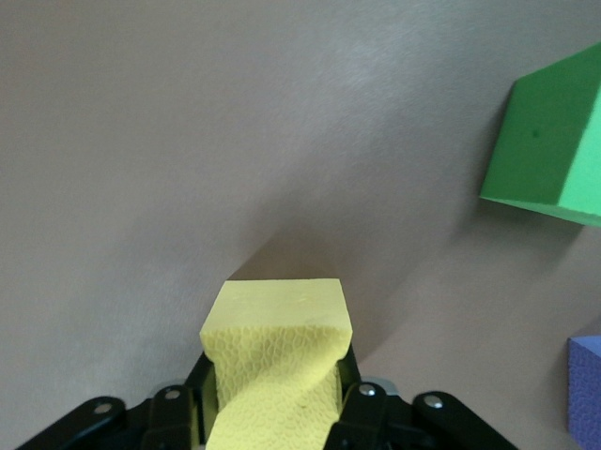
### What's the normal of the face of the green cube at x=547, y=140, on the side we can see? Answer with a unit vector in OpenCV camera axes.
(-0.97, -0.24, -0.04)

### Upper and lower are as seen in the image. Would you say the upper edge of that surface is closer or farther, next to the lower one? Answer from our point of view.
farther

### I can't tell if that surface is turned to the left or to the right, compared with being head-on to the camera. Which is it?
to the left

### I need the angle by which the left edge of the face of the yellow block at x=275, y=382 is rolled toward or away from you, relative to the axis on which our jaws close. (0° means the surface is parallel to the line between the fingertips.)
0°

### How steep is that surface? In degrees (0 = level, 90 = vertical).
4°

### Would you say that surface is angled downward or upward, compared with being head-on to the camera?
downward

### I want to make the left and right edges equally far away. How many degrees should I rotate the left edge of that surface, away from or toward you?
turn it toward me by 4°

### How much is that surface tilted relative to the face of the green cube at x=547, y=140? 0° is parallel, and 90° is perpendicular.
89°

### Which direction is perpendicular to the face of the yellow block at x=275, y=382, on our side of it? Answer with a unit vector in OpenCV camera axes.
(0.00, 0.07, -1.00)

